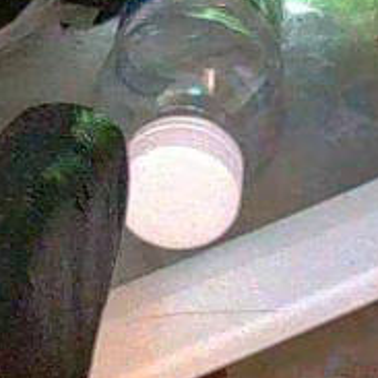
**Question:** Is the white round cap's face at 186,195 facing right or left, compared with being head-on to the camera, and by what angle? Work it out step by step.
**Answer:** Normal (right, down, forward): [-0.13, 0.52, -0.85]
Result: 9 degrees left

